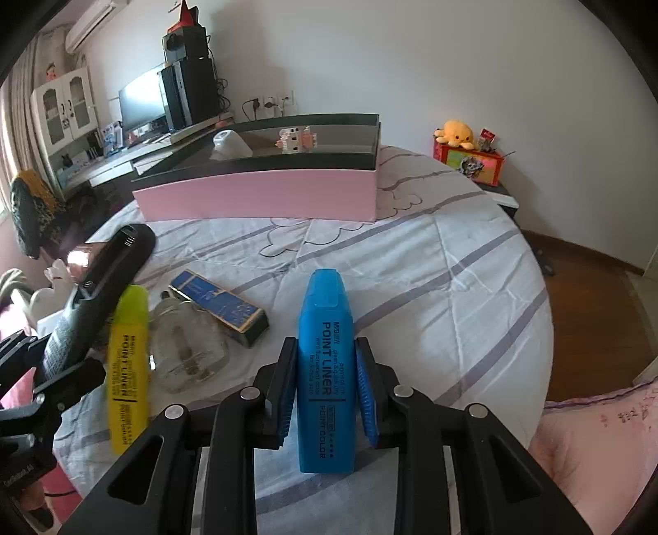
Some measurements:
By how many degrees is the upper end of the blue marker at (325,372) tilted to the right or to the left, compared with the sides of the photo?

1 deg left

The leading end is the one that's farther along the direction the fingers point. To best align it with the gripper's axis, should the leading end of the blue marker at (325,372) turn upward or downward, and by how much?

Turn it 42 deg down

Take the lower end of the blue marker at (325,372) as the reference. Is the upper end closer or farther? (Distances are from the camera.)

Farther

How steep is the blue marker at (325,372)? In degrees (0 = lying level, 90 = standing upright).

12 deg

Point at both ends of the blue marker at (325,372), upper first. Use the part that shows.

(323,269) and (327,472)

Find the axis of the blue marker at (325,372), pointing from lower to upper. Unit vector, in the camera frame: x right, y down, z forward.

(-0.03, -0.80, 0.60)

